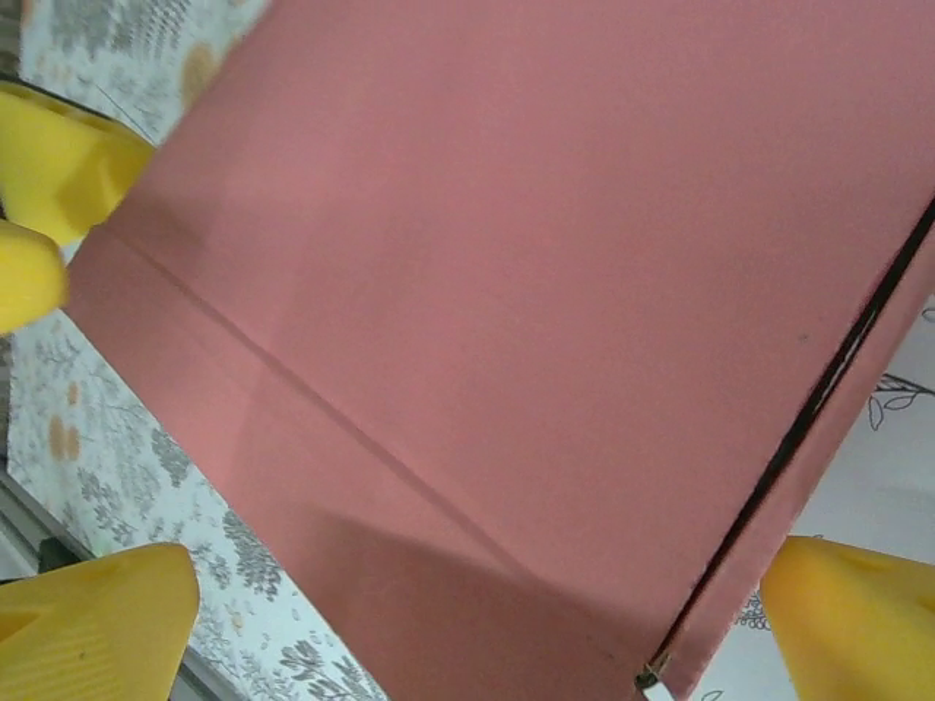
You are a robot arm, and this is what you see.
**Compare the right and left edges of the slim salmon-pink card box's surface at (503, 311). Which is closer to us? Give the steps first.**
Normal (right, down, forward): x=-0.43, y=-0.31, z=-0.84
Result: right

